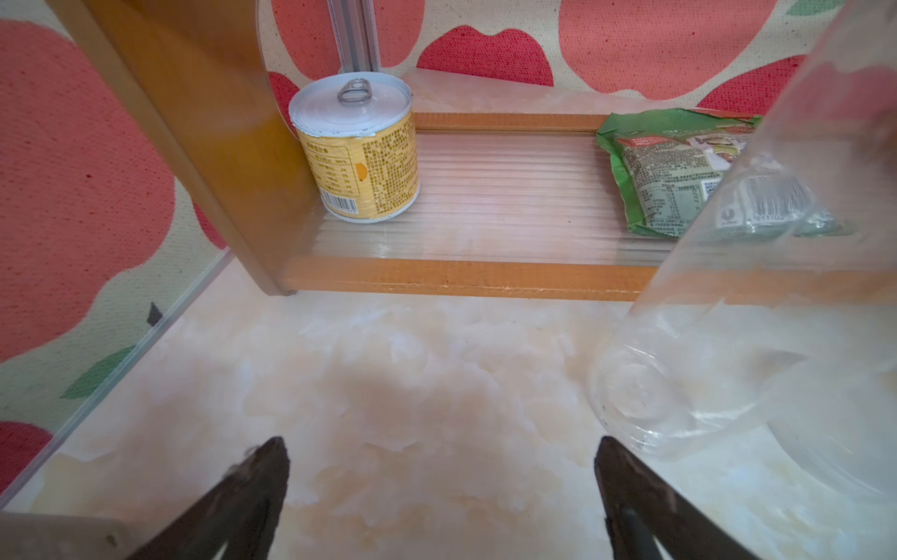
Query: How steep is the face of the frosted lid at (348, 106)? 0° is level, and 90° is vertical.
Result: 1°
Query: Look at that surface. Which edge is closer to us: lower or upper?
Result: lower
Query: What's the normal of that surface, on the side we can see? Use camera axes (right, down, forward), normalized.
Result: x=0.00, y=-0.58, z=-0.82
